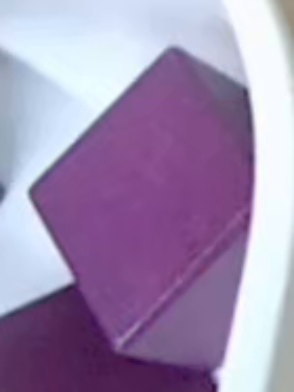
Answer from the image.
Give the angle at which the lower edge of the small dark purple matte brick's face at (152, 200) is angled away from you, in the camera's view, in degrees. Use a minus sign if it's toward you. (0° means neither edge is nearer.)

-12

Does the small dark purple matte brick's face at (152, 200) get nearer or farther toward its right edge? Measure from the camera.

nearer

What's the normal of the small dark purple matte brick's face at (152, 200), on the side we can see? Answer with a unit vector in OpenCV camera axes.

x=-0.49, y=-0.19, z=-0.85

